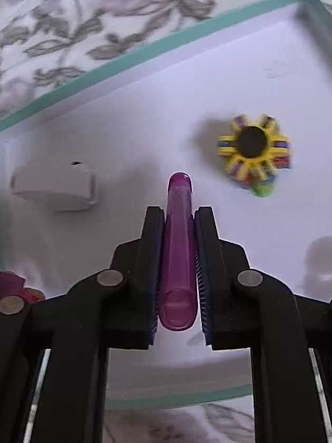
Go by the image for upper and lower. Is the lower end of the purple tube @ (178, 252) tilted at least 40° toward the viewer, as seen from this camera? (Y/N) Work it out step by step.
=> Ends: lower (176, 331); upper (180, 172)
Axis, upper to lower (right, down, forward): (-0.05, 0.59, -0.81)
Result: Y
